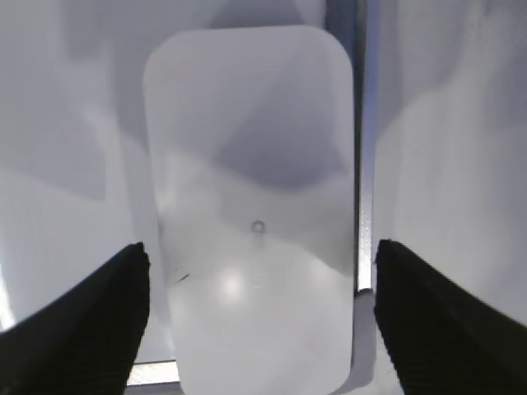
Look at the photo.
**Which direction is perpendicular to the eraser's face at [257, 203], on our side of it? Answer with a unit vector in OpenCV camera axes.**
x=0.12, y=0.27, z=-0.96

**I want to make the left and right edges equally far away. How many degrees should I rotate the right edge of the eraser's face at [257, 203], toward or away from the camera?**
Turn it toward the camera by 6°

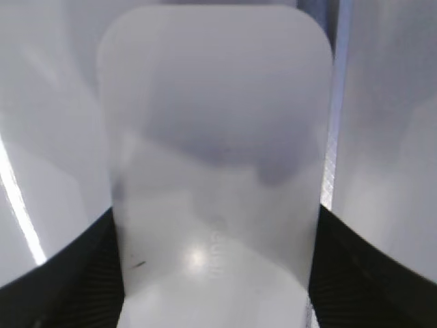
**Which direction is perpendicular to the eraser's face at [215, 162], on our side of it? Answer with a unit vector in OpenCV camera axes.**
x=0.02, y=0.34, z=-0.94

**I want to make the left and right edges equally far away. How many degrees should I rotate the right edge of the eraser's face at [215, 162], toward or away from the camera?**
Turn it toward the camera by 1°

